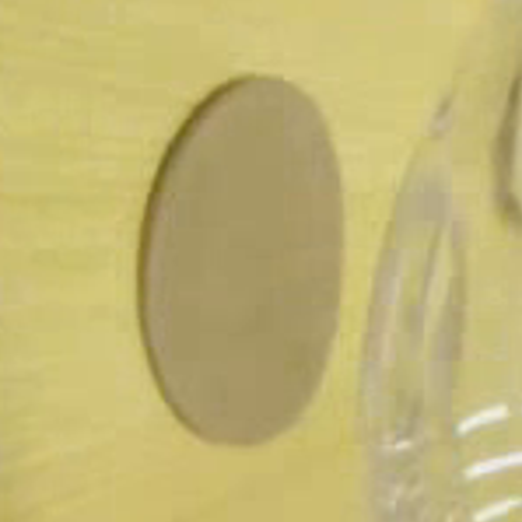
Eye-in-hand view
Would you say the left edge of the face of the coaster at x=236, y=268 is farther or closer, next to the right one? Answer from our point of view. closer
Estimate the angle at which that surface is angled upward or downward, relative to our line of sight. down by 5 degrees
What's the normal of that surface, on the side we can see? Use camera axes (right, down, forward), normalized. x=0.85, y=0.04, z=-0.53
